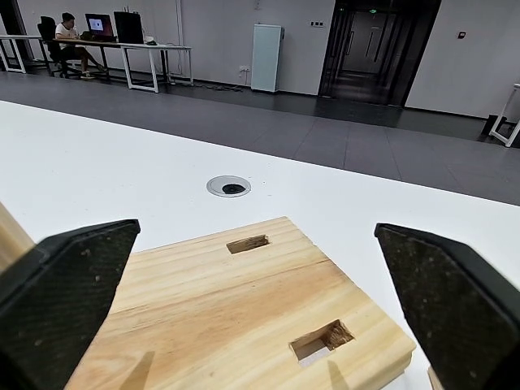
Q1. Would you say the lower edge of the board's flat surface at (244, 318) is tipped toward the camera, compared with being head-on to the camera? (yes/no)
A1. Yes

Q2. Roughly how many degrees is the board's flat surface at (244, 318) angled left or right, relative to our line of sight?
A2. Right by 1°

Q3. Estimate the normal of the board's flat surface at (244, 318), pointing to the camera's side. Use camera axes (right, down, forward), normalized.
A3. [0.06, -0.86, -0.51]

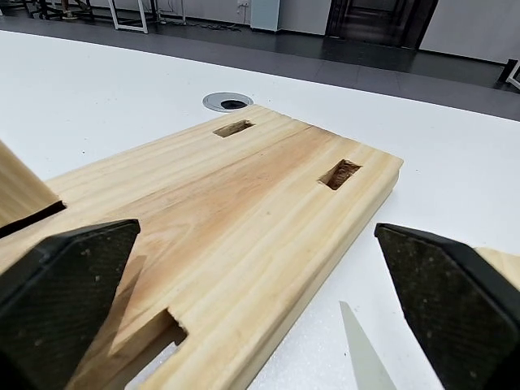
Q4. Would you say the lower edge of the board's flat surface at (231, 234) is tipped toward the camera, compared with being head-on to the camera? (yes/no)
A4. Yes

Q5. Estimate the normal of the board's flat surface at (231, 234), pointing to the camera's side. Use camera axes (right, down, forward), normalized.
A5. [0.07, -0.76, -0.65]

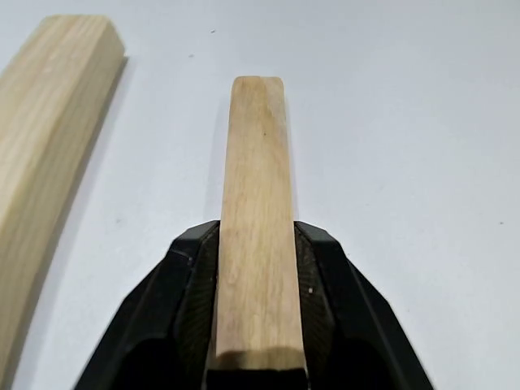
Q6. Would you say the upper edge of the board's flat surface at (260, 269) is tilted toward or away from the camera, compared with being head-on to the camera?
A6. Away from the camera

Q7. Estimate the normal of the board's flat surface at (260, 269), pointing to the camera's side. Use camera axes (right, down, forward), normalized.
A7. [0.00, -0.53, -0.85]

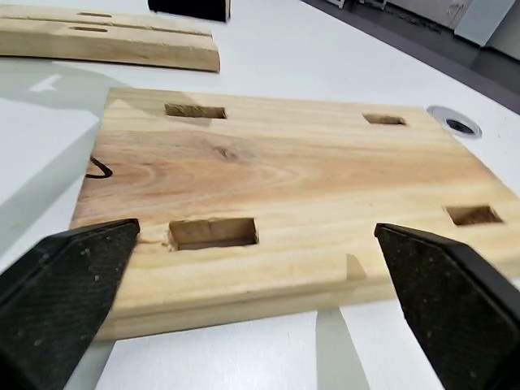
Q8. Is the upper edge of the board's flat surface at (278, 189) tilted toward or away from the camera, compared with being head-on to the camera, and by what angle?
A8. Away from the camera by 43°

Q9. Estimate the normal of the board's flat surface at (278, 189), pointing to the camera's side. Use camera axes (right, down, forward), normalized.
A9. [0.15, -0.66, -0.74]

